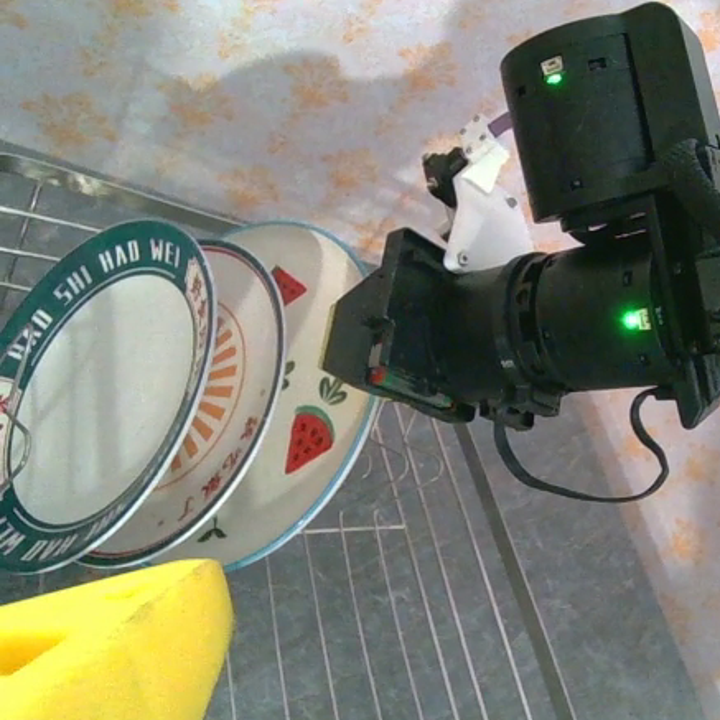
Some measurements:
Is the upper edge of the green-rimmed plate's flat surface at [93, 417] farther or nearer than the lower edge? Farther
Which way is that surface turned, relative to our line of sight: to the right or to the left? To the left
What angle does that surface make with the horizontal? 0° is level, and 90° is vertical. 65 degrees
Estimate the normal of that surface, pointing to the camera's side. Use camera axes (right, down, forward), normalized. [-0.52, -0.38, -0.76]
